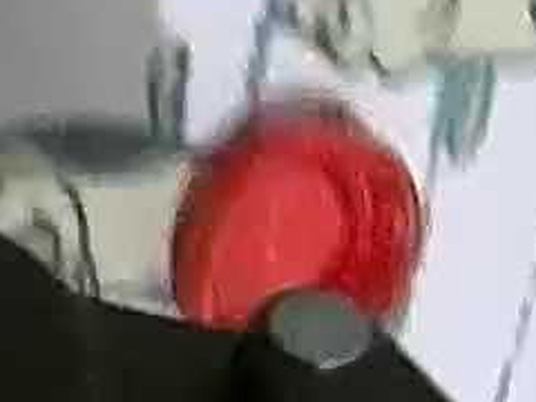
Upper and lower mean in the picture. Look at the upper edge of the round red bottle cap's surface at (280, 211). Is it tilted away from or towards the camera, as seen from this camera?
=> towards the camera
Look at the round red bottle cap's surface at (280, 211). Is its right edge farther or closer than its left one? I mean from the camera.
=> farther
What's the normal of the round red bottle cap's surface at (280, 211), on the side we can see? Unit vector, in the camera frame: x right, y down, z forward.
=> [0.46, 0.20, -0.86]
